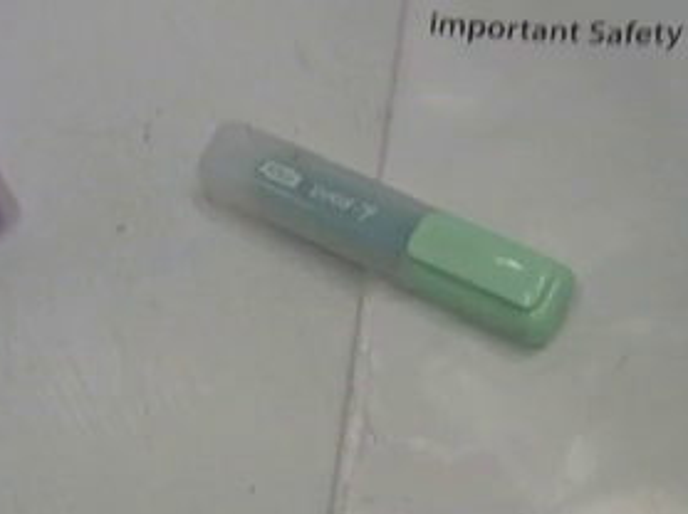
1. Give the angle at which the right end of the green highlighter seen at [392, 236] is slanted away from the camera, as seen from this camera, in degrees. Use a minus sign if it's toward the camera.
-29
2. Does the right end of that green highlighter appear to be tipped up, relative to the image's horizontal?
no
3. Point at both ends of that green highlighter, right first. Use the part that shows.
[564, 315] and [204, 151]
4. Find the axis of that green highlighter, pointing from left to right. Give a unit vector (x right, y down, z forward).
(0.79, 0.34, -0.50)
